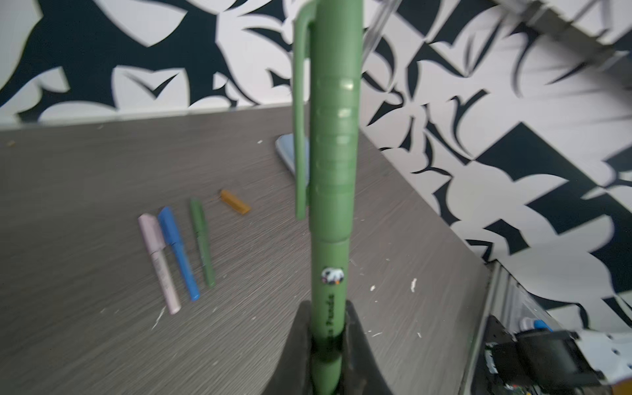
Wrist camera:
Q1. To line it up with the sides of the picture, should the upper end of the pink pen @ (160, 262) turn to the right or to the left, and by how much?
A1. turn it 17° to the right

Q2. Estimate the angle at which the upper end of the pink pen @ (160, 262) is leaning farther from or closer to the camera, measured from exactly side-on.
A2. 21° farther from the camera

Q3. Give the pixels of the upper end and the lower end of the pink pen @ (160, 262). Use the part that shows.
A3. (144, 213) and (176, 313)

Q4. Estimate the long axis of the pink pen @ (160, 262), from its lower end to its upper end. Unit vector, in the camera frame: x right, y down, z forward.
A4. x=-0.52, y=-0.80, z=0.30

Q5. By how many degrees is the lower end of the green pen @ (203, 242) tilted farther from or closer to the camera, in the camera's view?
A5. 24° closer to the camera

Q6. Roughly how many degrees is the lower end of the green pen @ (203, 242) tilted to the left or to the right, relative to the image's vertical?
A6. 11° to the right

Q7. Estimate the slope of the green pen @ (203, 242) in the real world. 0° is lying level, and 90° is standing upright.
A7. 1°

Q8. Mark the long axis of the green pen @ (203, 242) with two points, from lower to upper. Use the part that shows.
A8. (212, 287) and (194, 198)

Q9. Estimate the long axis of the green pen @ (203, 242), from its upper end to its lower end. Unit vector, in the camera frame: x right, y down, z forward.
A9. x=0.40, y=0.82, z=-0.40

